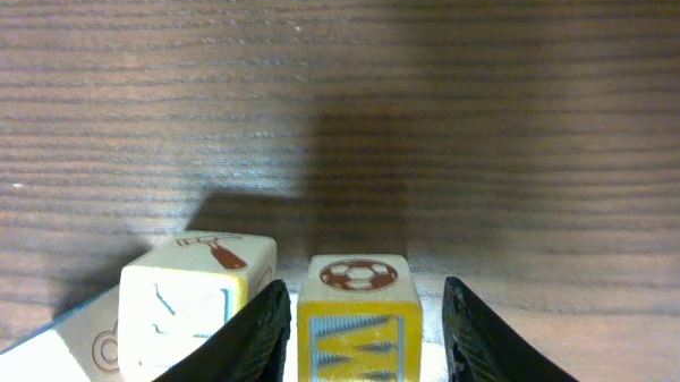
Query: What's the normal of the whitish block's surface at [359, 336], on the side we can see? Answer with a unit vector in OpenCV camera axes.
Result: [-0.04, 0.09, -1.00]
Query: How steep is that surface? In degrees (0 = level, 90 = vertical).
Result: 5°
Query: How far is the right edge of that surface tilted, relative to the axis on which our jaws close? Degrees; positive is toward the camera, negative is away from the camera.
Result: -1
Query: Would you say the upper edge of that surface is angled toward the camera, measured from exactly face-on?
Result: Yes
